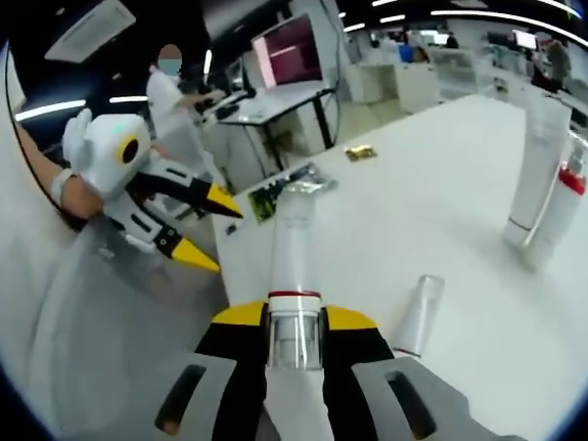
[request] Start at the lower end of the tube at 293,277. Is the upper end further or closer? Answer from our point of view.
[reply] further
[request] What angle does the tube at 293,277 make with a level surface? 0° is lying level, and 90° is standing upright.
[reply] 9°
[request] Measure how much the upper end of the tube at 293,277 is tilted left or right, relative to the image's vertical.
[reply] 0°
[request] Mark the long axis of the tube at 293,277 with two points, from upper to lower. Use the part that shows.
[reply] 293,182 and 294,370
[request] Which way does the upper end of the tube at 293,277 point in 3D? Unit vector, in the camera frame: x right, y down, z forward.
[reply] (-0.01, -0.77, 0.63)
